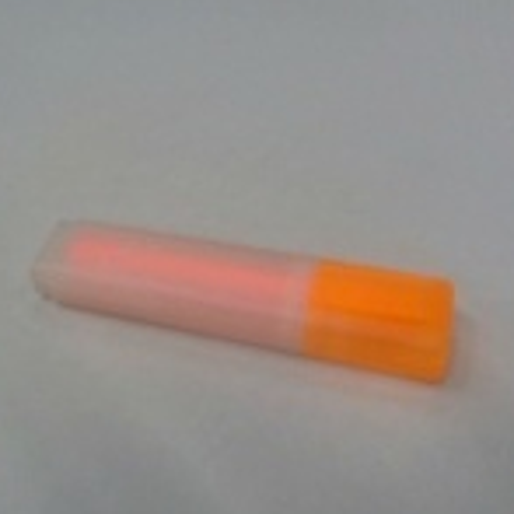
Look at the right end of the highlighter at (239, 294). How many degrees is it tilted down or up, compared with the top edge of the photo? Down by 12°.
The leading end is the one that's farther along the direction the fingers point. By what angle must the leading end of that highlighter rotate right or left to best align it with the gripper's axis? Turn it right by 67°.
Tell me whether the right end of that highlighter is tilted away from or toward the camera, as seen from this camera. Toward.
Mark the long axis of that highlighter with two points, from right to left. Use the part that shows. (452, 339) and (36, 250)
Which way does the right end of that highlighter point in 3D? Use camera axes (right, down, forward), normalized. (0.95, 0.18, -0.25)
